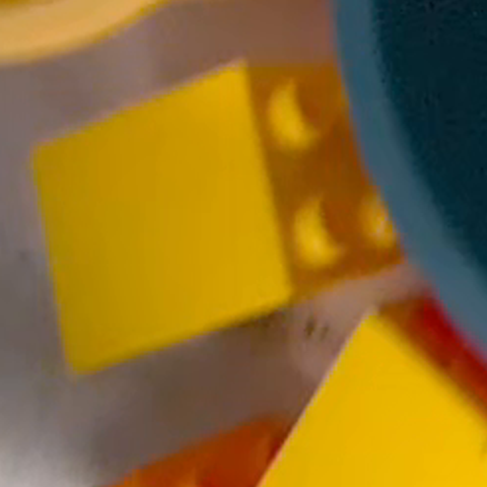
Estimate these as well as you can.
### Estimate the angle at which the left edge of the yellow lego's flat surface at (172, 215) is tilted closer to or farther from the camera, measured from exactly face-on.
farther from the camera by 38 degrees

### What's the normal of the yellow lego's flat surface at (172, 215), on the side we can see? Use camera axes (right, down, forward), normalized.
[-0.57, 0.13, -0.81]

